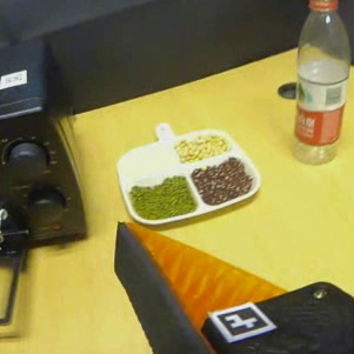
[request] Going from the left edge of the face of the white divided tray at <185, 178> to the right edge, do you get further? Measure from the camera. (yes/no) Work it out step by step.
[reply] Normal (right, down, forward): [-0.13, -0.72, -0.68]
Result: No.
